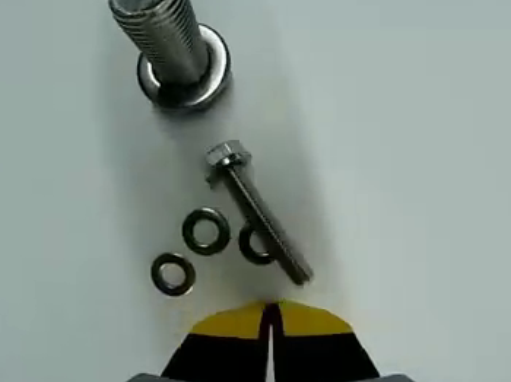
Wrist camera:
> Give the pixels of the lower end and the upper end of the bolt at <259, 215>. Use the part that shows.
<305, 283> and <214, 146>
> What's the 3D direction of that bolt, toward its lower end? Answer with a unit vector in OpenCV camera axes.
x=0.55, y=0.84, z=0.04
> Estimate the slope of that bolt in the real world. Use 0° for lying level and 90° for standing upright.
1°
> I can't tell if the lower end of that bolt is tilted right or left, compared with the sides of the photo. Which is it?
right
